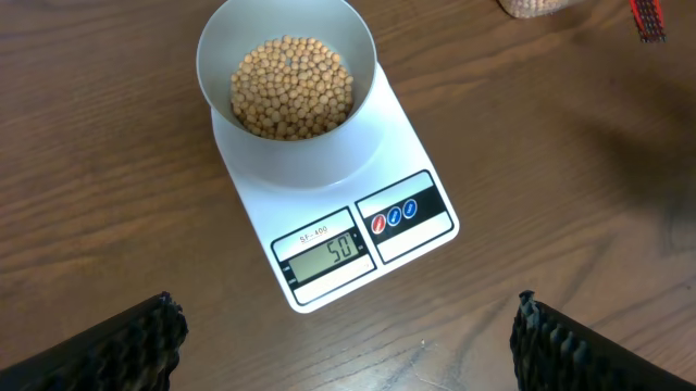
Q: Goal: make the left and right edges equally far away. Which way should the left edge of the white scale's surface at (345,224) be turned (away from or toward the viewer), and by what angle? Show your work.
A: Normal (right, down, forward): [0.13, -0.09, -0.99]
Result: turn it 7° away from the viewer
